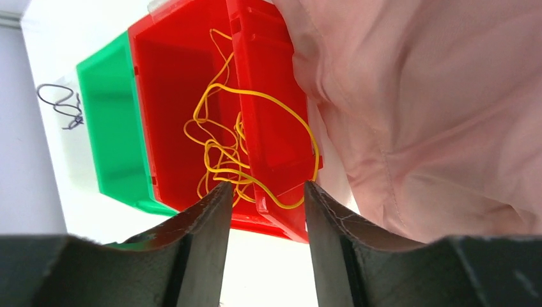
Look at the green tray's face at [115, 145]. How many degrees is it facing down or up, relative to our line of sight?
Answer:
2° up
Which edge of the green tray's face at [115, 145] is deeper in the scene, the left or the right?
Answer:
the right edge
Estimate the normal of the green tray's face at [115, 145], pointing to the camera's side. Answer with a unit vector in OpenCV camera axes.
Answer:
[0.78, -0.01, -0.63]
